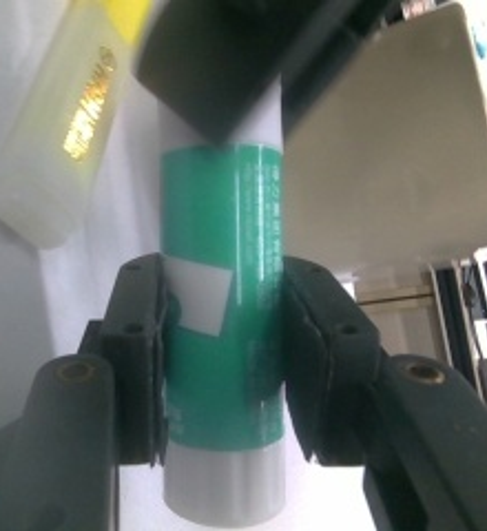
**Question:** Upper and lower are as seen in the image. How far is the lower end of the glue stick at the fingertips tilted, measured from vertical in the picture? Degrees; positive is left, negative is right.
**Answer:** -1

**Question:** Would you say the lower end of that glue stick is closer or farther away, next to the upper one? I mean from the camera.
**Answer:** farther away

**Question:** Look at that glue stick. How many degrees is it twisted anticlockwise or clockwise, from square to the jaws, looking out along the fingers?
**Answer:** anticlockwise by 2 deg

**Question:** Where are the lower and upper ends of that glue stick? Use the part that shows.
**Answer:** column 227, row 525 and column 216, row 87

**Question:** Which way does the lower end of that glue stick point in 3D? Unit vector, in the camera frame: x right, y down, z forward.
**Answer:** (0.02, 0.99, 0.11)

